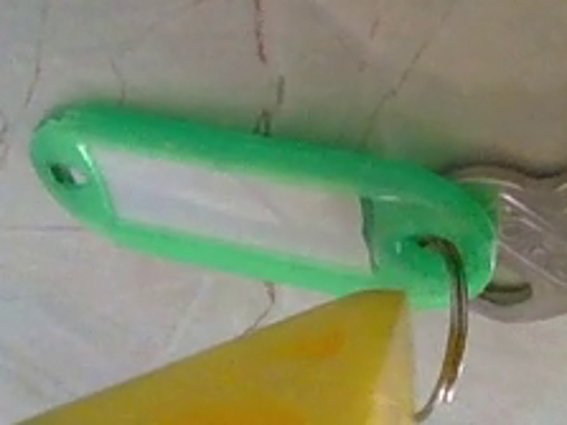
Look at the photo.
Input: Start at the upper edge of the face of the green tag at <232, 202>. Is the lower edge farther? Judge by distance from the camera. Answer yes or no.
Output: Yes
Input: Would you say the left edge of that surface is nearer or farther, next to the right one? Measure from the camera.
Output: Farther
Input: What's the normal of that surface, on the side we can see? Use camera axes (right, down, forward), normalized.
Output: (-0.28, 0.81, -0.51)
